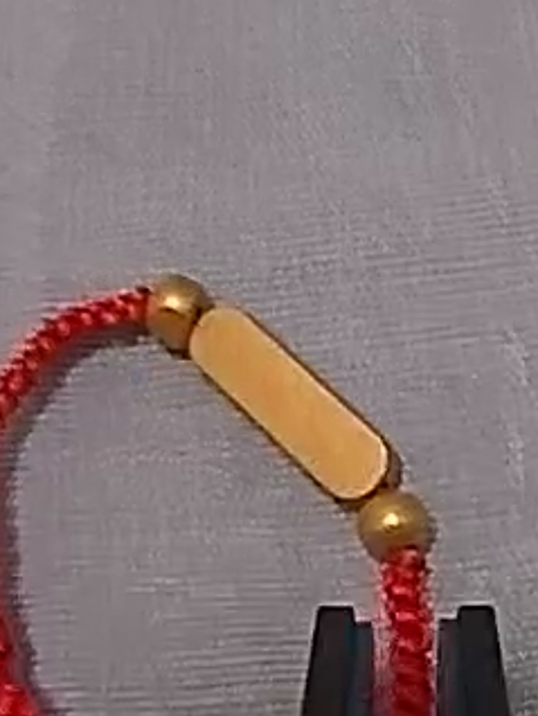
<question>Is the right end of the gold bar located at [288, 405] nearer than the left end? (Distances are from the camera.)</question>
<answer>yes</answer>
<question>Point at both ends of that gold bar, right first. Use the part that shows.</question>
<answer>[379, 489] and [198, 320]</answer>
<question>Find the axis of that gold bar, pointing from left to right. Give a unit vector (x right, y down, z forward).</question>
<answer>[0.67, 0.62, -0.41]</answer>
